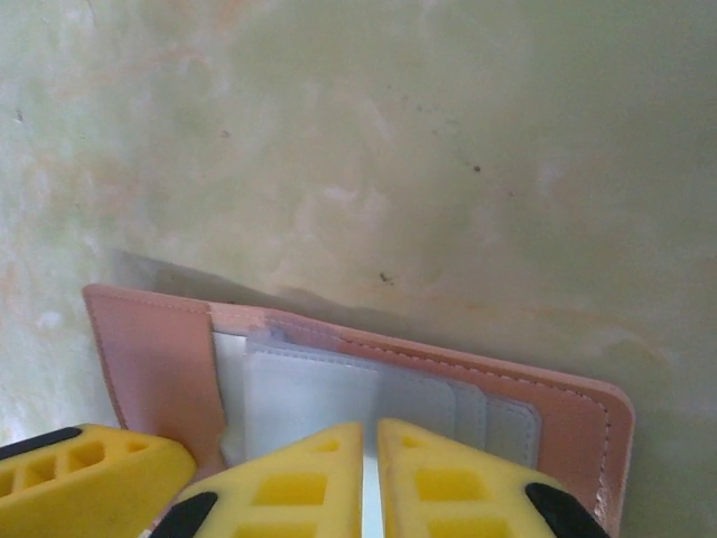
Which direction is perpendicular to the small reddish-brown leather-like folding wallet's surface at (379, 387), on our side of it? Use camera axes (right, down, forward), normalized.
x=-0.50, y=0.26, z=-0.82
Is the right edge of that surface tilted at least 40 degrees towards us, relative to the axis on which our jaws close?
no
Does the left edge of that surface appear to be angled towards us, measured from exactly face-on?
no
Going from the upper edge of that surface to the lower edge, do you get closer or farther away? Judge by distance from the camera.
farther away
